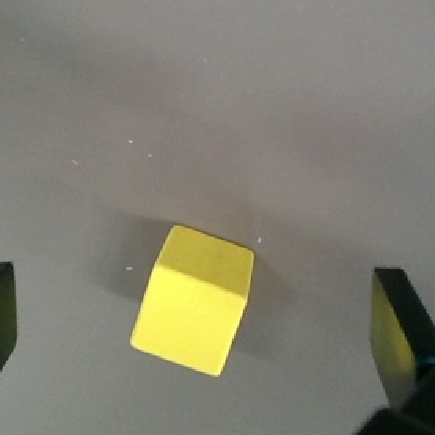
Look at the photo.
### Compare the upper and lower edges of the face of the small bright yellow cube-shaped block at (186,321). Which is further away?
lower

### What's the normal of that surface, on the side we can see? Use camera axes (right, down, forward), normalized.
(-0.14, 0.42, -0.90)

